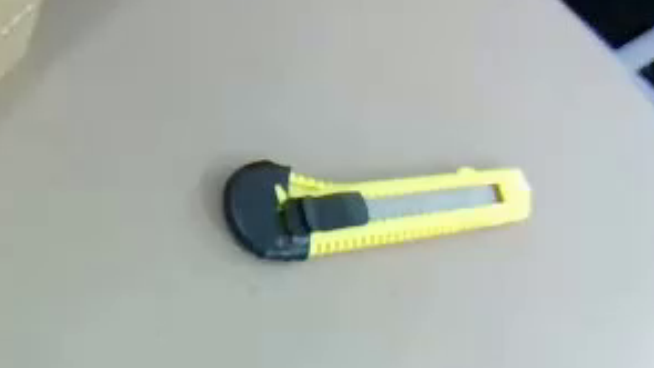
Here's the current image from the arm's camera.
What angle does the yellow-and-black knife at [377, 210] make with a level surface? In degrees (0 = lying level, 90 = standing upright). 3 degrees.
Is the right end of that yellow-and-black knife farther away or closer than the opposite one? Farther away.
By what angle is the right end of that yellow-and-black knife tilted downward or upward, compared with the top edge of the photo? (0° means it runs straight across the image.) 5 degrees up.
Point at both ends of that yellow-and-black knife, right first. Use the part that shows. [530, 198] and [225, 226]
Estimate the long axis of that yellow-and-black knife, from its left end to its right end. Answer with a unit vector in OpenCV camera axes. (0.82, -0.07, 0.56)
